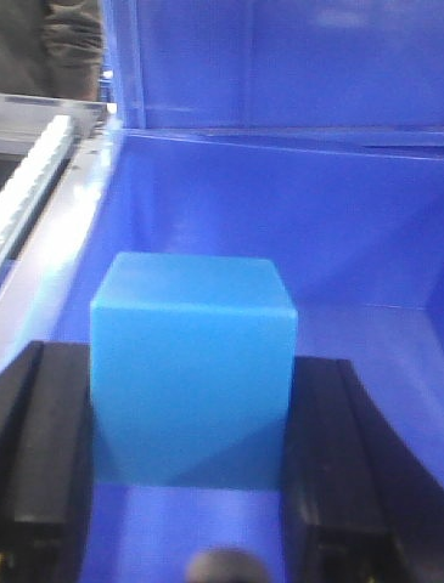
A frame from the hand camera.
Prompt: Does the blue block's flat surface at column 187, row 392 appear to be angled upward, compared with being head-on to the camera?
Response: no

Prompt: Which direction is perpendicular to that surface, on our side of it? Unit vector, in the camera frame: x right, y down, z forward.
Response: (0.04, 0.43, -0.90)

